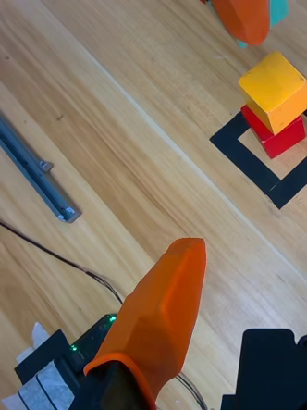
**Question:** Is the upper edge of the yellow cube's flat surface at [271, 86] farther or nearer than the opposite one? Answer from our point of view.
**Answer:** farther

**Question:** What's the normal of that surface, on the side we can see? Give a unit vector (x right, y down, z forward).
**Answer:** x=-0.45, y=-0.24, z=-0.86

